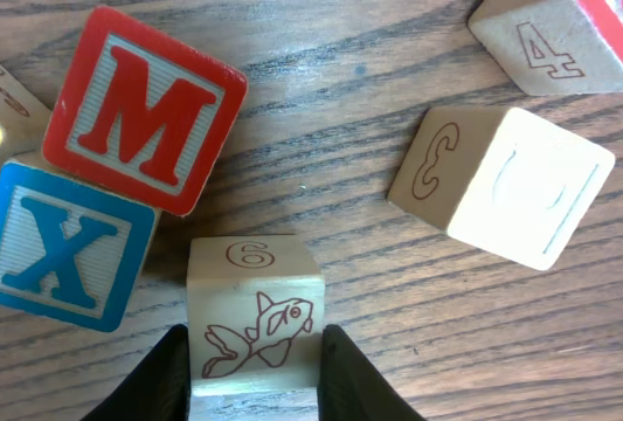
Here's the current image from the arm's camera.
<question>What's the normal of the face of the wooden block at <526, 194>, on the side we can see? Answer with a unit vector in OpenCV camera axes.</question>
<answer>[0.24, 0.27, -0.93]</answer>
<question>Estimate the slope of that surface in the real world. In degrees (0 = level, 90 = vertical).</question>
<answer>1°</answer>
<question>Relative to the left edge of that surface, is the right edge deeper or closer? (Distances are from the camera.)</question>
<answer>deeper</answer>
